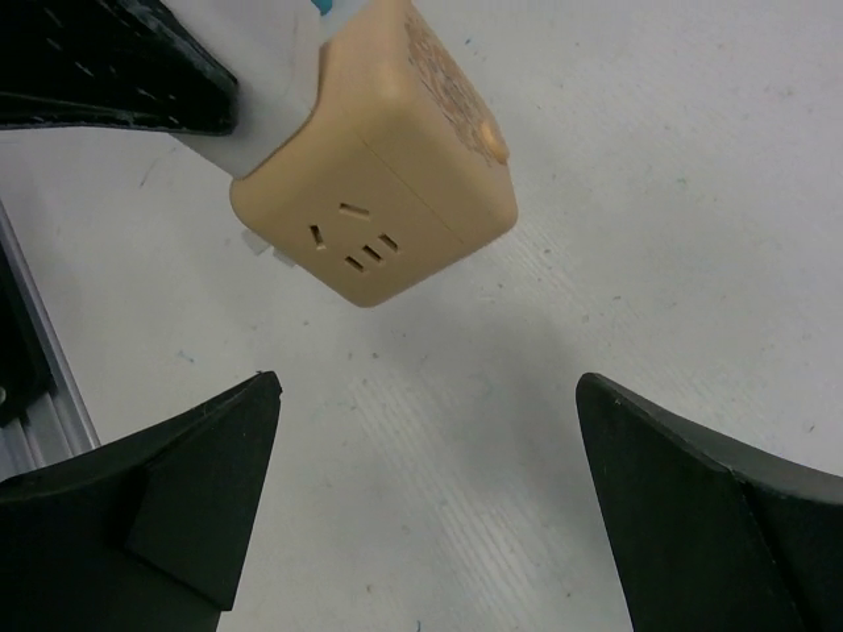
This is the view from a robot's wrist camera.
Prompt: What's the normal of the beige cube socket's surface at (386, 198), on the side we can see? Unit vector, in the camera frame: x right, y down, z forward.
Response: [0.07, 0.73, -0.68]

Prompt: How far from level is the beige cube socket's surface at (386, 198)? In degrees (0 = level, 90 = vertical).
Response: 64 degrees

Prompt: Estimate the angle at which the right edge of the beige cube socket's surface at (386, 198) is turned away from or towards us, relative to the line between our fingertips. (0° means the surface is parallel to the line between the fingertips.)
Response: away by 5 degrees

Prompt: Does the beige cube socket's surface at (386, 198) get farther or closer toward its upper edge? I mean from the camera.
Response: closer

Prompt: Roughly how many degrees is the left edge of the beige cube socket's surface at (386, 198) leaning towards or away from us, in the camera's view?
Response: towards by 1 degree

